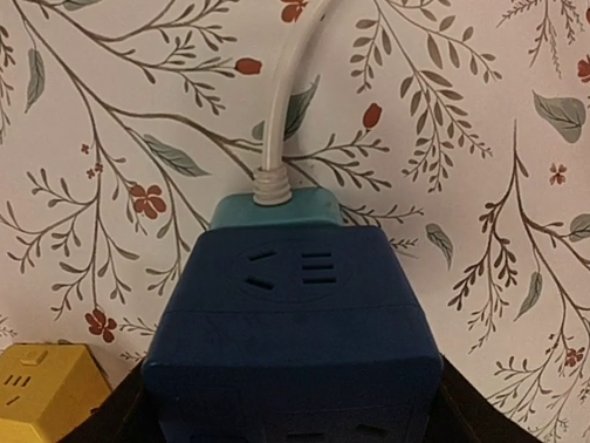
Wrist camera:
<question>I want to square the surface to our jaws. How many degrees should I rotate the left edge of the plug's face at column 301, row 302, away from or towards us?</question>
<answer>0 degrees</answer>
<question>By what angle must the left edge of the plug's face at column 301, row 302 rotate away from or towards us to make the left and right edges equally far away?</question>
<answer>0 degrees</answer>
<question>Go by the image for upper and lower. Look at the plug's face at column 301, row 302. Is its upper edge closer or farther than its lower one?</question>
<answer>Farther</answer>
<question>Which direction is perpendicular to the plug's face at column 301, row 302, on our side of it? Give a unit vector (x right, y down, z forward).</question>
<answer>(-0.01, -0.89, -0.45)</answer>
